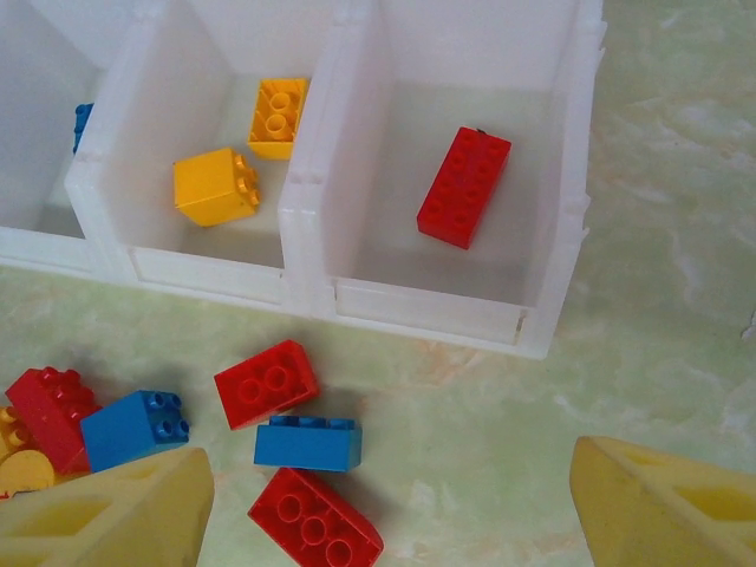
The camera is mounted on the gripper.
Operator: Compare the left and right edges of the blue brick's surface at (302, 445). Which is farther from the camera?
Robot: Left.
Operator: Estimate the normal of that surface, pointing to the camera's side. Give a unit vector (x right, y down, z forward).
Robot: (-0.18, -0.24, -0.95)
